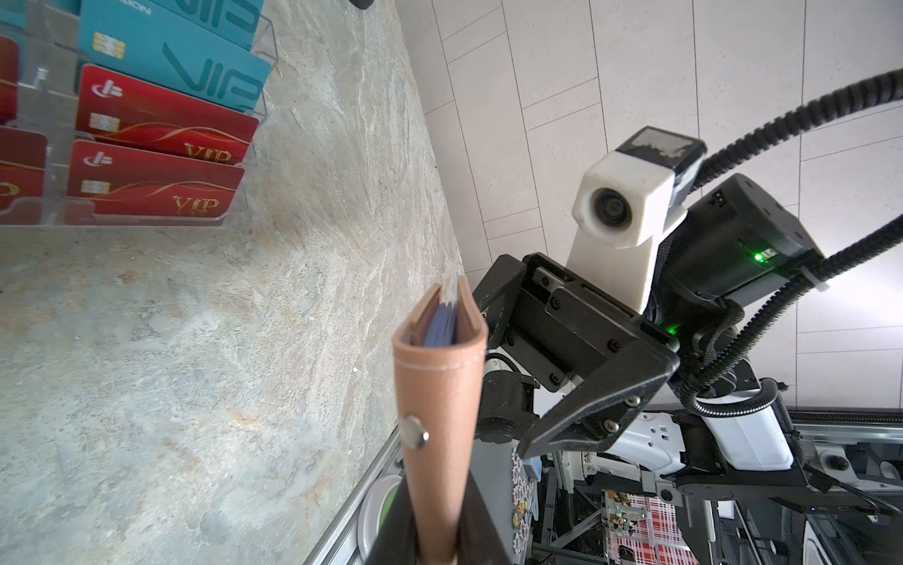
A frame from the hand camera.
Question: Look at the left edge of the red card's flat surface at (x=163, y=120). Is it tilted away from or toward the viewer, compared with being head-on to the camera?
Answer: toward

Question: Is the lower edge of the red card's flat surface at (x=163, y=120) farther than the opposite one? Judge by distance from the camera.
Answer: yes

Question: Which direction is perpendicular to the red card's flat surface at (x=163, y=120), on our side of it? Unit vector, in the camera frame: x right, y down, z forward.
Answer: (0.61, 0.78, -0.15)

